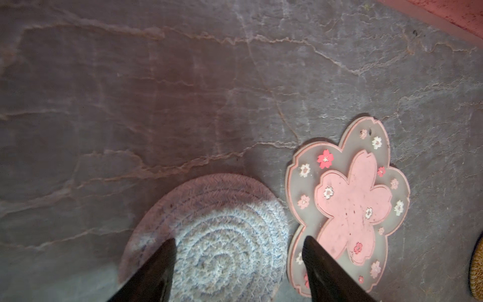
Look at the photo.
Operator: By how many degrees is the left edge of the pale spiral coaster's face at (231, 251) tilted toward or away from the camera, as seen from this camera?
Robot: 21° toward the camera
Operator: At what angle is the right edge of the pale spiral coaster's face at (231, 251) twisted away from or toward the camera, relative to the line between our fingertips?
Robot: 20° away from the camera
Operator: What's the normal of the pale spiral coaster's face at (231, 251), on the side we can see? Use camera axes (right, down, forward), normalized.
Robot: (0.36, 0.06, -0.93)
